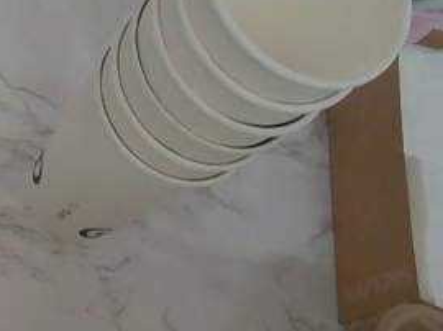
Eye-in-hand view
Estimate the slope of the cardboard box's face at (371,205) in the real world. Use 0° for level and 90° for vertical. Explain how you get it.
Normal (right, down, forward): [-0.78, -0.24, -0.58]
Up: [0.61, -0.42, -0.67]
Result: 89 degrees

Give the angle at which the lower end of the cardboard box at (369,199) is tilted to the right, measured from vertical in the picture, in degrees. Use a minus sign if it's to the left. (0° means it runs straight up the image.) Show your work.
Ends: lower (381,318); upper (357,73)
Result: 6

